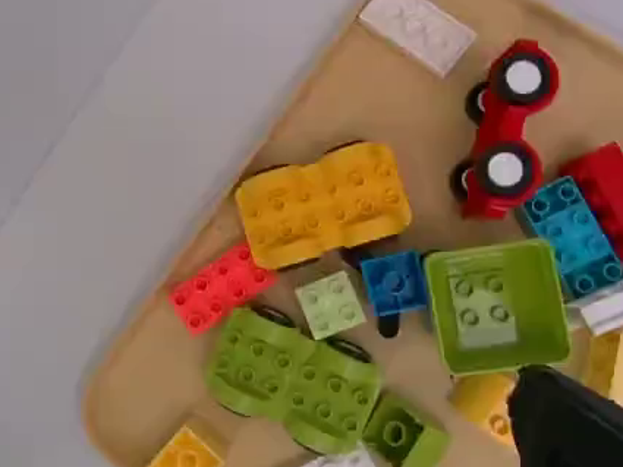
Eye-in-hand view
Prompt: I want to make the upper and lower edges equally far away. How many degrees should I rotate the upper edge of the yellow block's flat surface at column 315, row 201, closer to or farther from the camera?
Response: turn it 6° closer to the camera

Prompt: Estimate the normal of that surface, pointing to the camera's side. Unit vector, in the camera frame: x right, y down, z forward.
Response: x=-0.02, y=-0.05, z=-1.00

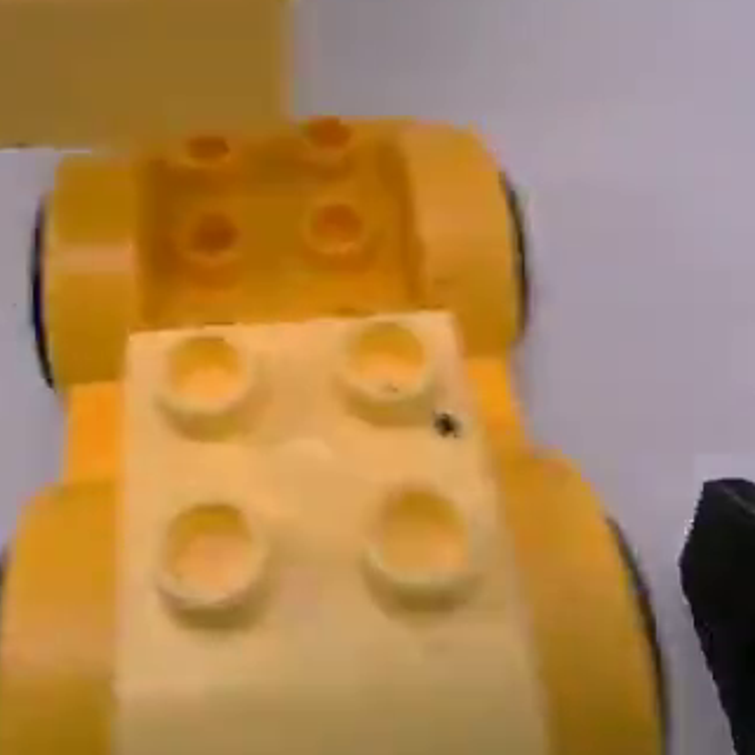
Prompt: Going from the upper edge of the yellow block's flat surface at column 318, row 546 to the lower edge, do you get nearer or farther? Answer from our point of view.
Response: nearer

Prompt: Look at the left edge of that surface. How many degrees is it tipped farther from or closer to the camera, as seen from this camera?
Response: 0°

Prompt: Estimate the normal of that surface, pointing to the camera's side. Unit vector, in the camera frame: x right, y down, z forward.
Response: x=0.05, y=-0.58, z=-0.81

